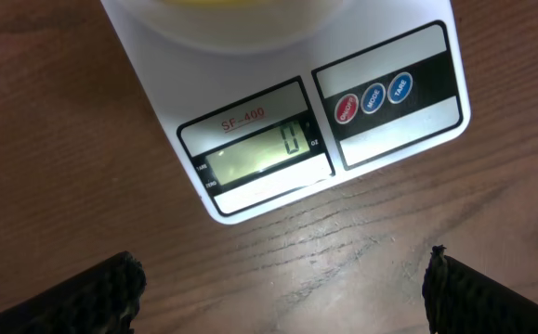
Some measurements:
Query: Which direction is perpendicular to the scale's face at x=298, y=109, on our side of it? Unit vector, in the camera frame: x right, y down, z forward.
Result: x=0.01, y=0.31, z=-0.95
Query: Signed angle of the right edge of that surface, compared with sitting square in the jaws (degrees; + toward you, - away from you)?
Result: -3
